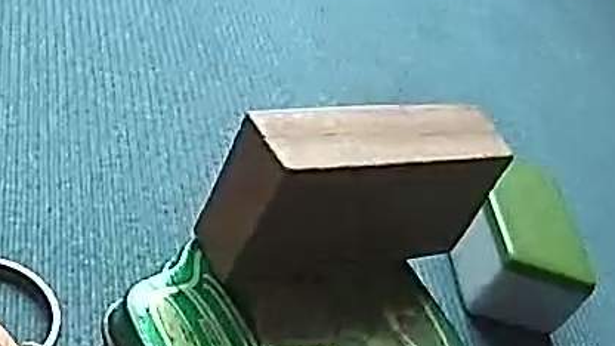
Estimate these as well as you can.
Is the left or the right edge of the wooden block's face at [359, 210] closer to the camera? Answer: Left.
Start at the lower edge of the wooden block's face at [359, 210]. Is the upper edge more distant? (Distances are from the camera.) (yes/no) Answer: No.
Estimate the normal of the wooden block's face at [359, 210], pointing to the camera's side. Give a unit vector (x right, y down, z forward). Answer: x=0.52, y=0.65, z=-0.56
